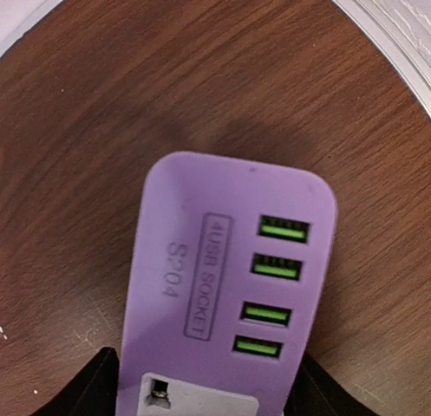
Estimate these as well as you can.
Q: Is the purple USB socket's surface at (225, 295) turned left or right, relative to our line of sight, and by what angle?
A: left by 6 degrees
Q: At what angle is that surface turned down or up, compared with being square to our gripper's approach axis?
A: up by 27 degrees
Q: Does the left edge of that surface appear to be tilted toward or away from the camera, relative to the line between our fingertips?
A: away from the camera
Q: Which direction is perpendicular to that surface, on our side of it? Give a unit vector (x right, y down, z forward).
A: [-0.14, -0.05, -0.99]
